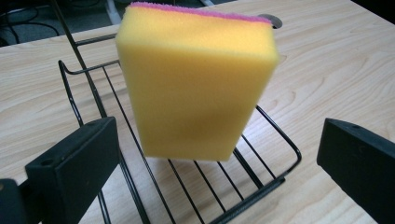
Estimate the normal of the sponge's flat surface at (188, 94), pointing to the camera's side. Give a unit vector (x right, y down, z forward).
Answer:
[0.00, 0.79, -0.62]
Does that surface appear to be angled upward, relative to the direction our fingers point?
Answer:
No.
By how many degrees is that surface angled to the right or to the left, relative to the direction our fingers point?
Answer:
0°.
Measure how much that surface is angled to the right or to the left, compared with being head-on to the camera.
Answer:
3° left.
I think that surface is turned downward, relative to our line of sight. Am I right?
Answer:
Yes.
